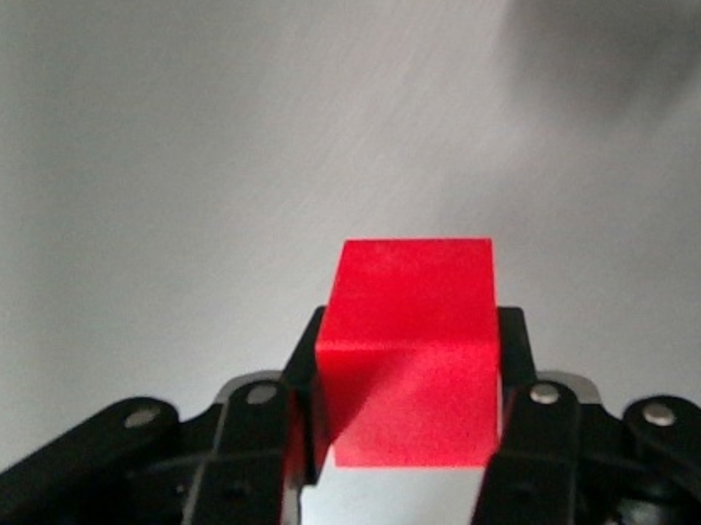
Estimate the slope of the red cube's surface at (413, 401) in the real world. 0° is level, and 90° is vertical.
16°
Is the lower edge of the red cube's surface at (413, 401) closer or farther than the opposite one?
farther
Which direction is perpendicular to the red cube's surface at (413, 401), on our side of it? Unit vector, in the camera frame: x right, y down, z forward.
(-0.16, 0.53, -0.83)
